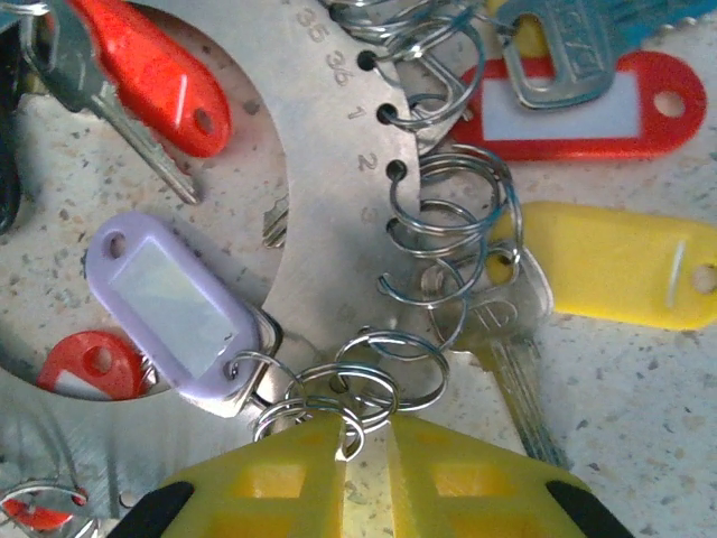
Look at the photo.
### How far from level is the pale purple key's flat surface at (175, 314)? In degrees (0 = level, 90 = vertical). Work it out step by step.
Normal (right, down, forward): x=-0.12, y=-0.08, z=-0.99
Up: x=-0.11, y=-0.01, z=-0.99
Result: 4 deg

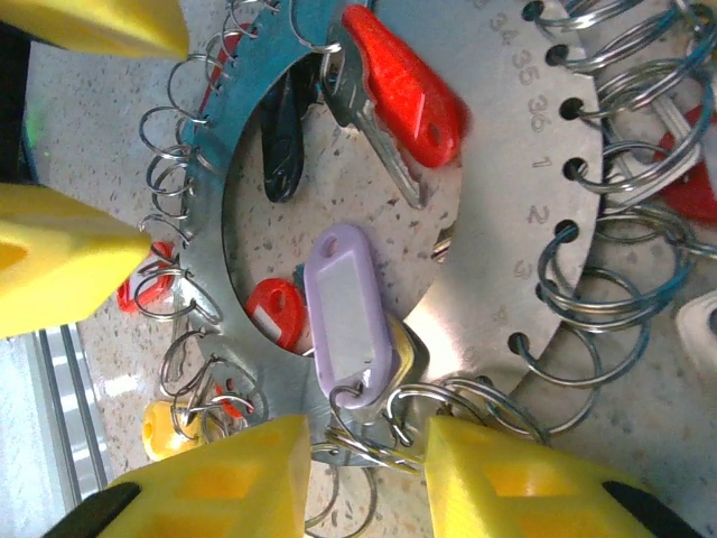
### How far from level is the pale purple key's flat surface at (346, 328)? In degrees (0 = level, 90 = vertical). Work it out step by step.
Normal (right, down, forward): x=-0.63, y=-0.16, z=-0.76
Up: x=-0.62, y=-0.10, z=-0.78
Result: 4 deg

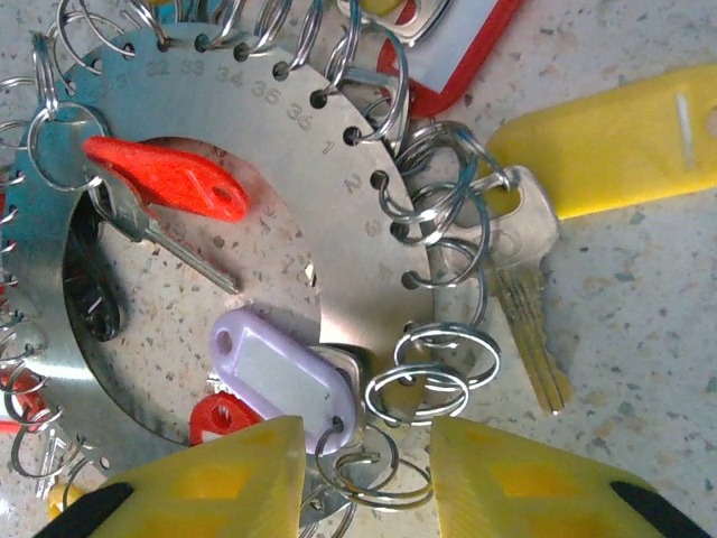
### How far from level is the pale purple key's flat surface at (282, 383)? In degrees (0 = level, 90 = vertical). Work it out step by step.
Normal (right, down, forward): x=-0.40, y=0.07, z=-0.91
Up: x=-0.35, y=0.13, z=-0.93
Result: 4 deg

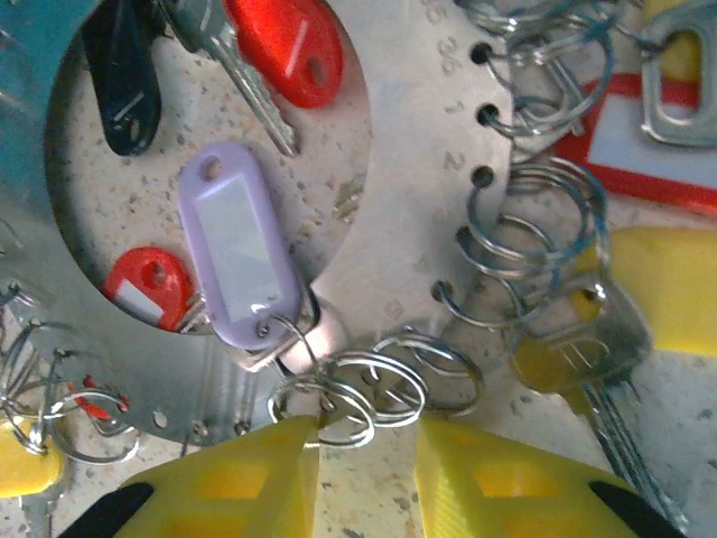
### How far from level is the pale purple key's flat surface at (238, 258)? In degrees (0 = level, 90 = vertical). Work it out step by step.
Normal (right, down, forward): x=-0.28, y=-0.04, z=-0.96
Up: x=-0.28, y=0.07, z=-0.96
Result: 6 deg

